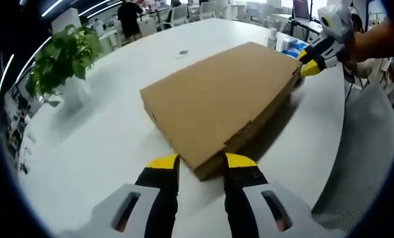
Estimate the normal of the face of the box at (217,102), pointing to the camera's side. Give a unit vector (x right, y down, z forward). (-0.09, -0.60, -0.80)
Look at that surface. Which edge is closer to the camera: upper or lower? lower
